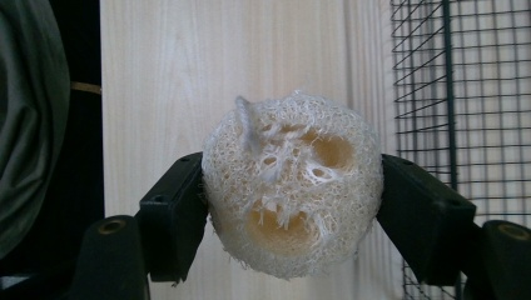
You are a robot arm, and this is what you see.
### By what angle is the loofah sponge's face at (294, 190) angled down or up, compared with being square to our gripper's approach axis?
Up by 9 degrees.

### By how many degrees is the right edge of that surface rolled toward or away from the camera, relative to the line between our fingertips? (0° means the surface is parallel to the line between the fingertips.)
Away from the camera by 2 degrees.

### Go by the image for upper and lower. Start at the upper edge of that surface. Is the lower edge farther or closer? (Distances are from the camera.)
Farther.

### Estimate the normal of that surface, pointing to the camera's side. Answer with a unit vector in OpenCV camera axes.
x=0.05, y=0.15, z=-0.99

